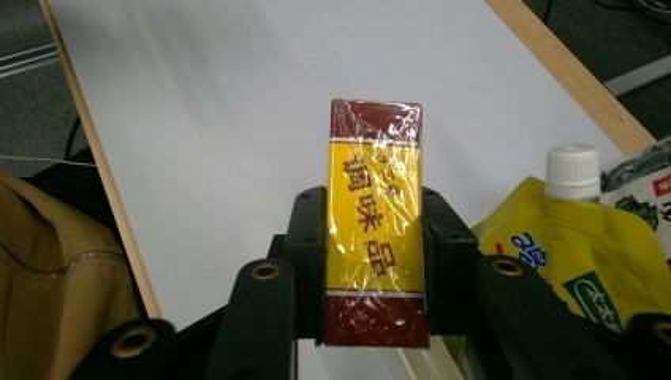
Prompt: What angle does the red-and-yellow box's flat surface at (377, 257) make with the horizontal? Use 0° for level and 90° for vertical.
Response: 7 degrees

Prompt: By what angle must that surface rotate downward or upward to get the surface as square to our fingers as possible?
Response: turn it down by 33 degrees

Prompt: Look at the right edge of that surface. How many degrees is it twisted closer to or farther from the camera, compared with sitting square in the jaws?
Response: 0 degrees

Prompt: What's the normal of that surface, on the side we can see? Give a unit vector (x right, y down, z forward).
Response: x=0.01, y=-0.26, z=-0.97

